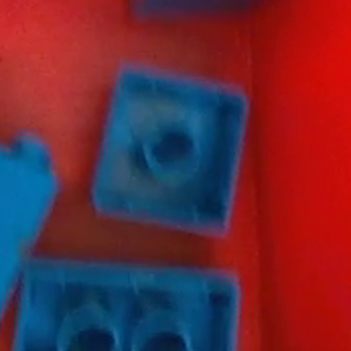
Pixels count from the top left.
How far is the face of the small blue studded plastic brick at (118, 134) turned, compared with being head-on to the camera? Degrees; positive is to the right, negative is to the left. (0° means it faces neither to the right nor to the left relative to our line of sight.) 8
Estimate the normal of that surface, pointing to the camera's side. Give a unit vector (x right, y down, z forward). [0.21, 0.11, -0.97]
